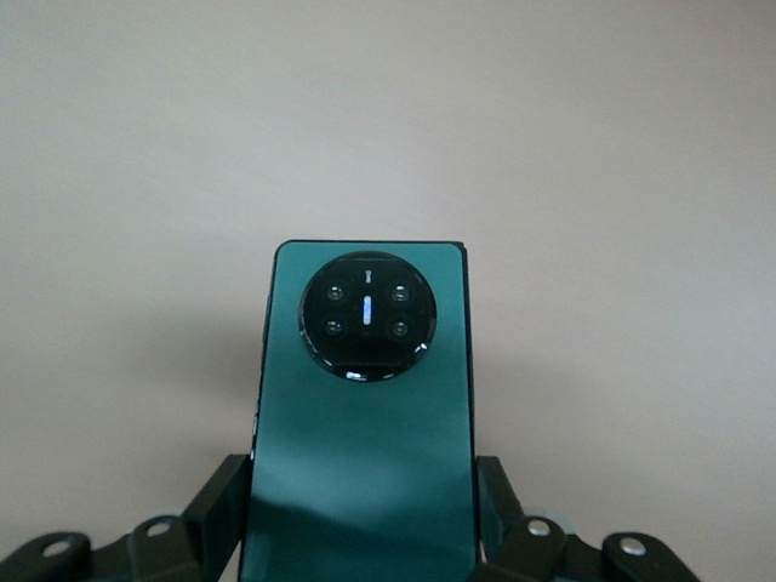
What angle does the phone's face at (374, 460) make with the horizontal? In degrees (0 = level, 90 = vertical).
22 deg
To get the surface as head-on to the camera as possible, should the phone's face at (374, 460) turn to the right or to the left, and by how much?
Turn it to the right by 3 deg
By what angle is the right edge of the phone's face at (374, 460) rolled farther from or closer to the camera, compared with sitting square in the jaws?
0 deg
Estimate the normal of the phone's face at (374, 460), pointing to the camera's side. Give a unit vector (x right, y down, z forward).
[-0.02, -0.30, -0.95]
